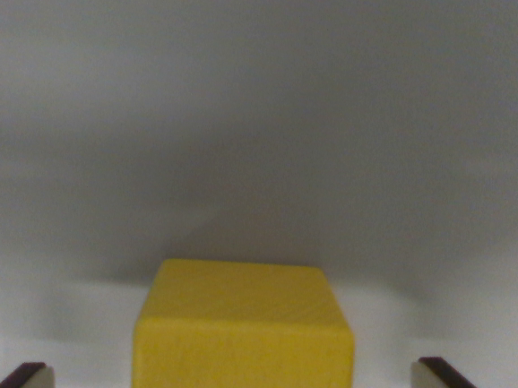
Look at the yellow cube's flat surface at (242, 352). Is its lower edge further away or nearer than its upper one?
Further away
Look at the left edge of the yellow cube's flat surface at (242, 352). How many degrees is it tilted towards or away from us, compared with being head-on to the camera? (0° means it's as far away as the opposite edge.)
Towards by 1°
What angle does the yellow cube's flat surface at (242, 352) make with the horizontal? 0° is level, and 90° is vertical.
3°
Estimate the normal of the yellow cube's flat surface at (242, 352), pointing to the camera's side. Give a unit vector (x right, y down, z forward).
x=0.04, y=0.10, z=-0.99
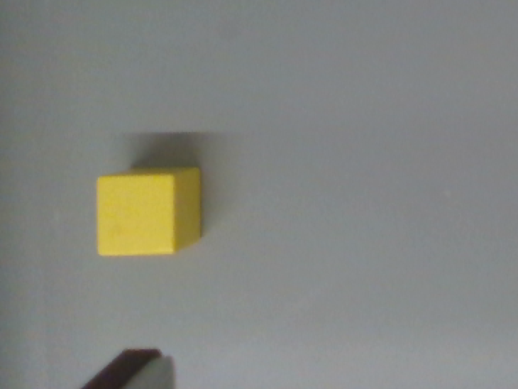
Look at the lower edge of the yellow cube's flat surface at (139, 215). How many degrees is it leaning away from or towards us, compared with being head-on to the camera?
Away by 6°
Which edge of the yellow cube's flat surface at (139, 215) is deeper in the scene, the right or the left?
Left
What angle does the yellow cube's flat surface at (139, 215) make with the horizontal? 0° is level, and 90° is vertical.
3°
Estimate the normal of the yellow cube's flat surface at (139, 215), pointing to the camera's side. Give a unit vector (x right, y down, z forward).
x=-0.23, y=0.08, z=-0.97
